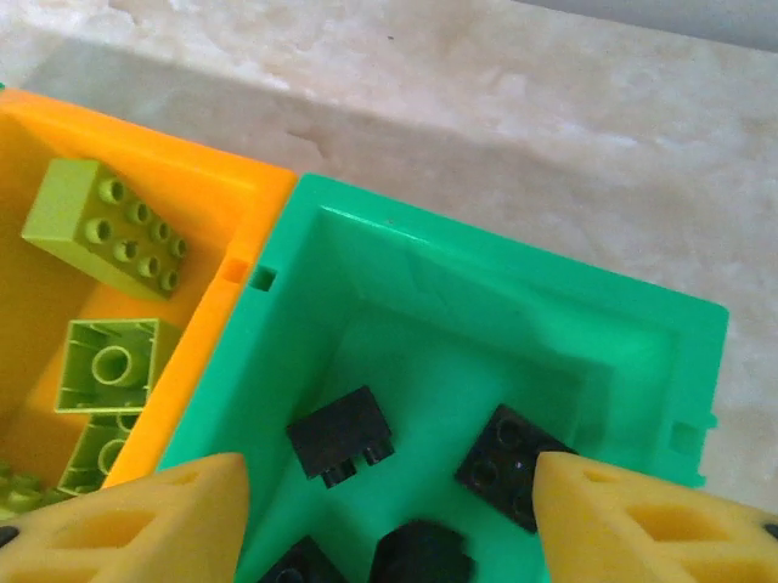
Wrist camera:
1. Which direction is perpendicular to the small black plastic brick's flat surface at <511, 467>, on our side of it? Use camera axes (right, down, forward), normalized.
(-0.11, -0.35, -0.93)
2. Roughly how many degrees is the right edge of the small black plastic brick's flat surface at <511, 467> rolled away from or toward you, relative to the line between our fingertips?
Toward by 7°.
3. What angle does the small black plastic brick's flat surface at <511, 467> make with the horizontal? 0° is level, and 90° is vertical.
1°.
